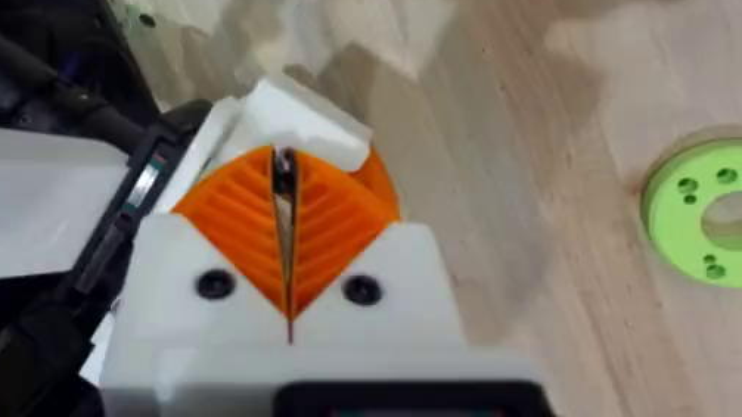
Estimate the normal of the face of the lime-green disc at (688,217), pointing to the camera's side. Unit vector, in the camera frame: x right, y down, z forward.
(-0.17, 0.37, -0.91)
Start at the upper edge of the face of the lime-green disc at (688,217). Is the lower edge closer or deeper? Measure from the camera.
deeper
